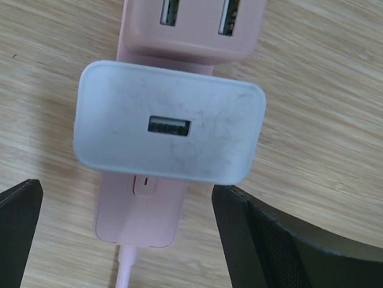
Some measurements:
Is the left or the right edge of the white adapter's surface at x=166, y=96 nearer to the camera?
The left edge.
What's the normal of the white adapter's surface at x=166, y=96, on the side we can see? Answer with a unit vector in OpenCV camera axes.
[0.24, 0.23, -0.94]
